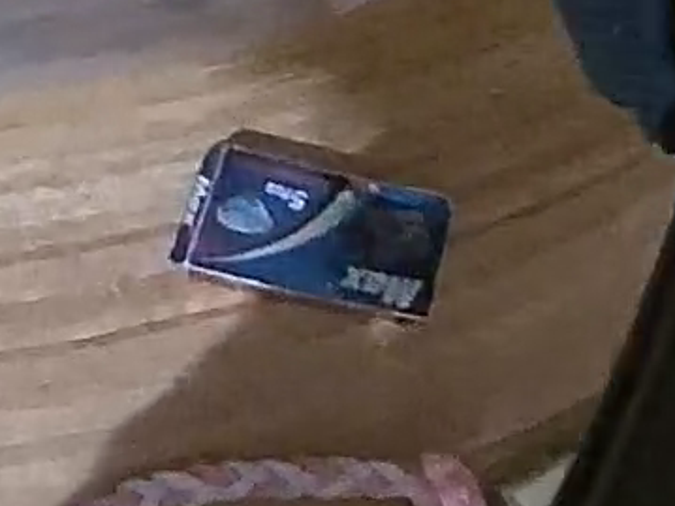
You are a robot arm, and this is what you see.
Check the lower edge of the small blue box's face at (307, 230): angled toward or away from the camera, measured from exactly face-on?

Toward.

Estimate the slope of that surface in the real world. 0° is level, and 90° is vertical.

1 deg.

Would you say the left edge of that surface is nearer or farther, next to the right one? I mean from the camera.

Nearer.

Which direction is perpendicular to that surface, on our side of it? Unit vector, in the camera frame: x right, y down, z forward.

x=0.29, y=-0.16, z=-0.94

